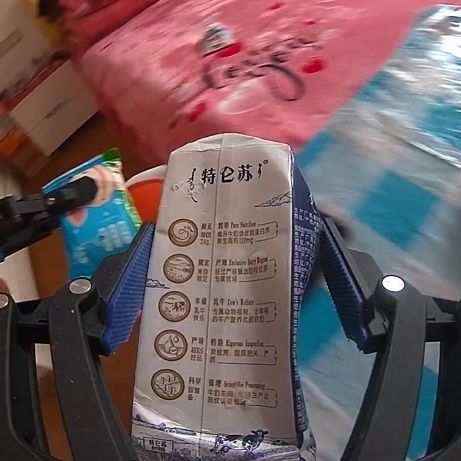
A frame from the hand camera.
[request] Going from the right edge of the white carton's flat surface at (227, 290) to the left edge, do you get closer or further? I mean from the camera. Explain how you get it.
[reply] Normal (right, down, forward): [-0.23, -0.41, -0.88]
Result: further
